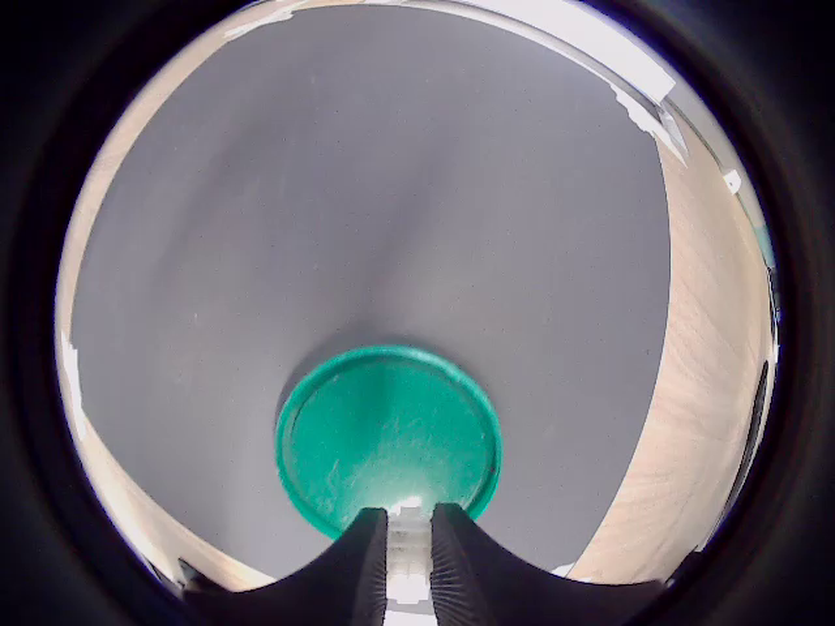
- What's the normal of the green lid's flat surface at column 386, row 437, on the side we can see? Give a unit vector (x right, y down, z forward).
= (0.12, -0.12, -0.99)
